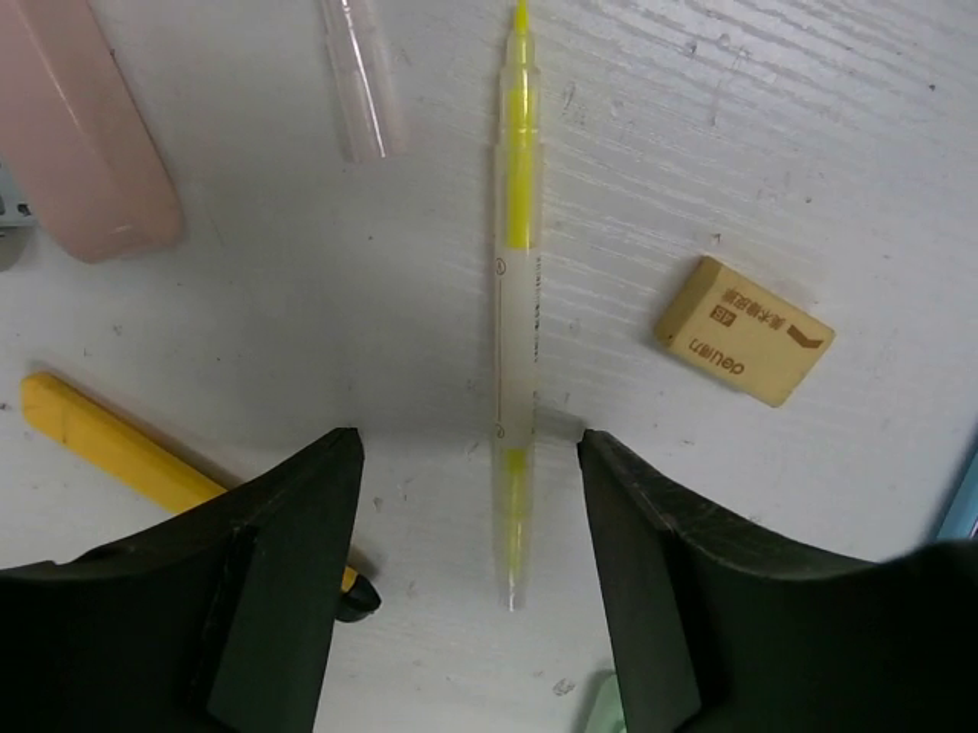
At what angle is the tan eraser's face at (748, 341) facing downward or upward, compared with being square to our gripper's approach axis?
28° up

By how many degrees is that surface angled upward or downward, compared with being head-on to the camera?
22° down

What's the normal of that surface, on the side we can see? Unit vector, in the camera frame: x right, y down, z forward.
(0.00, 0.38, -0.92)

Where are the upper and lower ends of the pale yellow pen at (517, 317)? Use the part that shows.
(523, 0) and (510, 608)

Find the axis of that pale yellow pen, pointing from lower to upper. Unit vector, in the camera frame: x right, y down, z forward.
(0.00, -0.92, -0.40)

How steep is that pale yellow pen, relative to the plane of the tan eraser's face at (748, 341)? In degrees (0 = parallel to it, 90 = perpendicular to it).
1°

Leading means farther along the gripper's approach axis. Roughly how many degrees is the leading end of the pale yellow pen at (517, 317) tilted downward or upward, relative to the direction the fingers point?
63° up

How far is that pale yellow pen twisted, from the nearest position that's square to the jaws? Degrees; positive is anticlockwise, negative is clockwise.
-1

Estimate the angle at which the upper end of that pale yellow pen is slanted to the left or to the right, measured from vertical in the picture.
1° right

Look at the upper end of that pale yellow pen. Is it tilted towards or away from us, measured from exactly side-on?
towards

